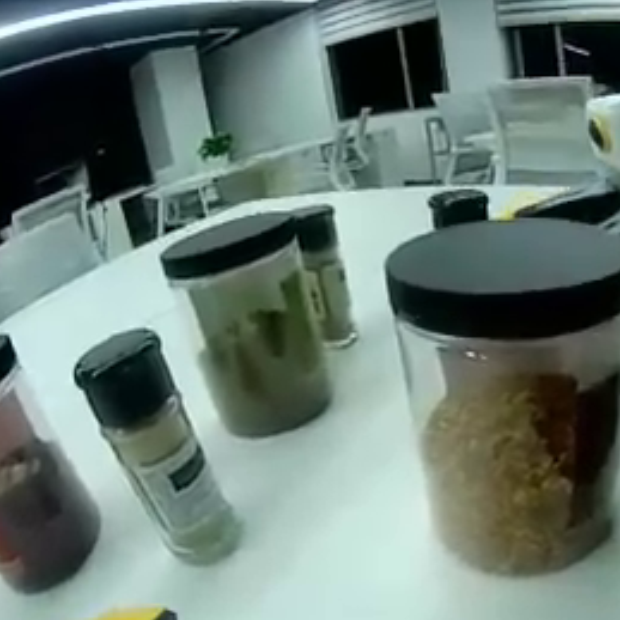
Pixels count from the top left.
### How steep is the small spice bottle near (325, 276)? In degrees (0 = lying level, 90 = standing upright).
86°

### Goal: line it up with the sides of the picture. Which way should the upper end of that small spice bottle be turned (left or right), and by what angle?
turn it 11° right

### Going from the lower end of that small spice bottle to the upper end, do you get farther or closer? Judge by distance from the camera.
closer

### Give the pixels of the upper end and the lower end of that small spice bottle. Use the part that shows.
(311, 206) and (340, 347)

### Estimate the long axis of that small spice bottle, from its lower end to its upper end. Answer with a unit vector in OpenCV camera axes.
x=-0.22, y=-0.93, z=-0.29

